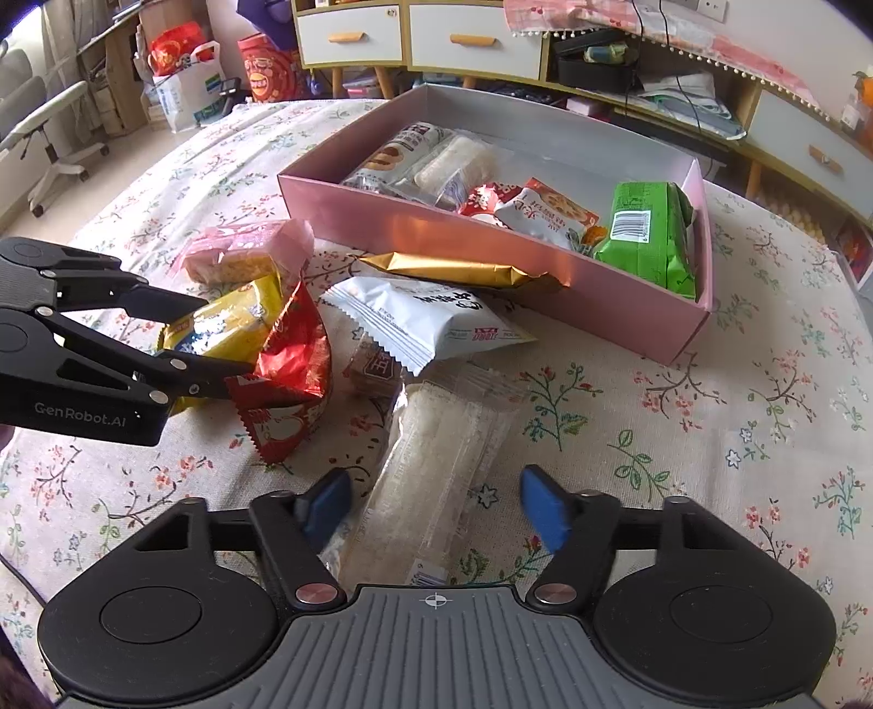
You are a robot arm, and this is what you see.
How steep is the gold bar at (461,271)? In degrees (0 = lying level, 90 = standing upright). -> 16°
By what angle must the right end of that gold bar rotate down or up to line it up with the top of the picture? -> turn it up by 7°
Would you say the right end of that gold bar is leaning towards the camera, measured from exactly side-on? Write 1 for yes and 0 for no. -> 1
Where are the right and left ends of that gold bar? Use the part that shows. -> (562,286) and (359,261)
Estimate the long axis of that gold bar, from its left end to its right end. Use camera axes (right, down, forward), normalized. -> [0.85, 0.21, -0.49]
